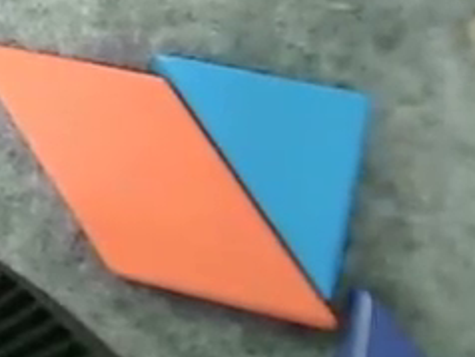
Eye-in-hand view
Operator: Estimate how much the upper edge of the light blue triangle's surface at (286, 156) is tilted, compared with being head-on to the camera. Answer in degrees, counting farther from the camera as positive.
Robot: 7
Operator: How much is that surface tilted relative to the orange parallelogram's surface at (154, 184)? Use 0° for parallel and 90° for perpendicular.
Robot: 3 deg
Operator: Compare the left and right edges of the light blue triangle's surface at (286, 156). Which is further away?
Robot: the right edge
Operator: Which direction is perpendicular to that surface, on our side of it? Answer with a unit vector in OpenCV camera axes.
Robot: (0.12, -0.11, -0.99)
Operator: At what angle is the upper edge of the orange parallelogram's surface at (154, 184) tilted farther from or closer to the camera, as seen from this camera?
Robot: 5 deg farther from the camera
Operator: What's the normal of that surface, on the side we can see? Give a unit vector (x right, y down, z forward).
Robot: (0.17, -0.09, -0.98)
